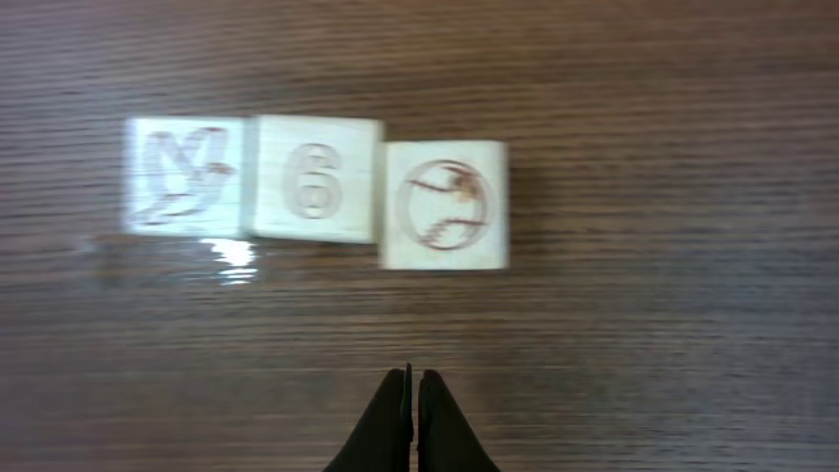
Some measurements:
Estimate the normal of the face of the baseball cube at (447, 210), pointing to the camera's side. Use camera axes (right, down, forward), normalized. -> (0.00, 0.02, -1.00)
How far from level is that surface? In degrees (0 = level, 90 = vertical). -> 2°
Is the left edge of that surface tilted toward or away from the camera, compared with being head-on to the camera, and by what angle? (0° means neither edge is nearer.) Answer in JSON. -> {"direction": "toward", "degrees": 4}
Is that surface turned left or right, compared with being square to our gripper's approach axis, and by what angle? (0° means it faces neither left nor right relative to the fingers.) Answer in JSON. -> {"direction": "none", "degrees": 0}
